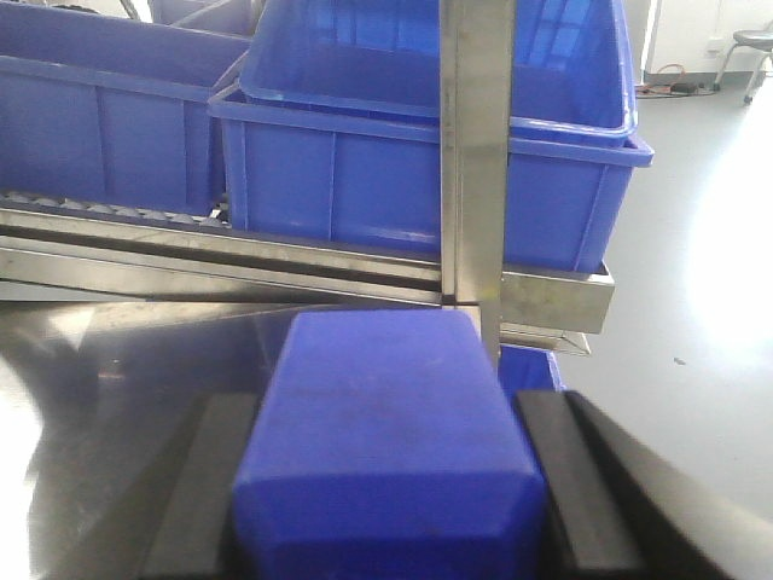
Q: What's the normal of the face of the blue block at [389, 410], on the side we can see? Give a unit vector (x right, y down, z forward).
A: (-0.03, -0.92, -0.39)
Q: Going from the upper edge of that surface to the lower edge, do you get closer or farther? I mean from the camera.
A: closer
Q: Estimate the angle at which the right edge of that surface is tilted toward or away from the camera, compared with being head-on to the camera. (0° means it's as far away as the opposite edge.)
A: 3 degrees toward
